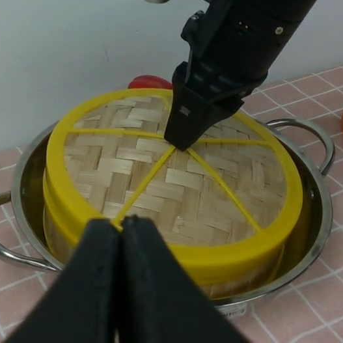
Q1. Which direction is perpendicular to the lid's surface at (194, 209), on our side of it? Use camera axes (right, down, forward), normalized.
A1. (0.14, -0.72, -0.68)

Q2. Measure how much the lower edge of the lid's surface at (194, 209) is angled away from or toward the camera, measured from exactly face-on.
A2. Toward the camera by 43 degrees

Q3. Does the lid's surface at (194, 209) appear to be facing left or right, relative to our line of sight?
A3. Right

